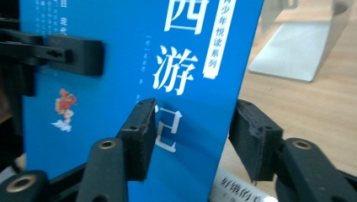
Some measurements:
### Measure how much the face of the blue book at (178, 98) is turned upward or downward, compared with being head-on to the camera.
Down by 7 degrees.

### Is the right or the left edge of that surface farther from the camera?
Left.

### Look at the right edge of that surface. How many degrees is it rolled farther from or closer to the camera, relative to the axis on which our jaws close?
Closer by 20 degrees.

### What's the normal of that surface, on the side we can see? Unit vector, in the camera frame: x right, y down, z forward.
x=-0.34, y=0.13, z=-0.93

